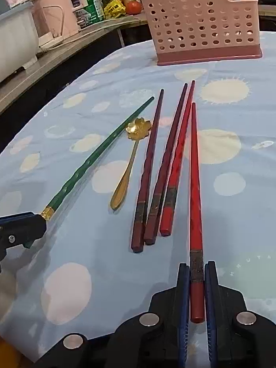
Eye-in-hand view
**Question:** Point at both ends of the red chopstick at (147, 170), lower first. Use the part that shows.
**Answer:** (135, 252) and (163, 89)

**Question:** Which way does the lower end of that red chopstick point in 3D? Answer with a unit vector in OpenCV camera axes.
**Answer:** x=-0.13, y=0.72, z=-0.68

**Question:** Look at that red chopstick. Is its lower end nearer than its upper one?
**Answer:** yes

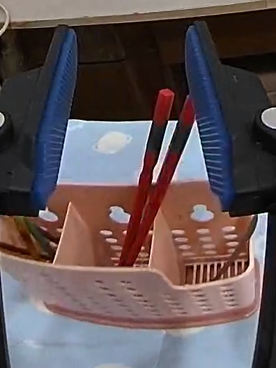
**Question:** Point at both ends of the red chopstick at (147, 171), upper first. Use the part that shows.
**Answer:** (167, 88) and (125, 253)

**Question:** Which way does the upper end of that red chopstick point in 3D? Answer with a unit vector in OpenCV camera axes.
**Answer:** x=0.17, y=-0.75, z=-0.64

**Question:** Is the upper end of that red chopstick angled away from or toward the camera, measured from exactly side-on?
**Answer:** toward the camera

